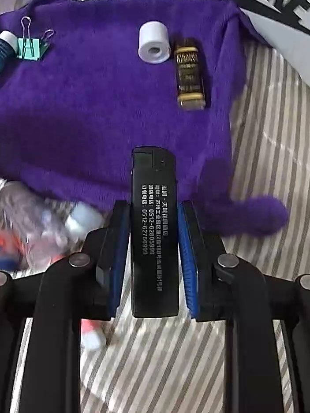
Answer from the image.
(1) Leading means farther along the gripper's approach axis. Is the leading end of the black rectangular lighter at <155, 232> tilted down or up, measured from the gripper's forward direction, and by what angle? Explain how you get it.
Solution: Ends: upper <152, 146>; lower <158, 318>
Axis, lower to upper (right, down, forward): (-0.03, -0.99, 0.12)
Fingers: (0.00, -0.48, 0.88)
Result: up by 54°
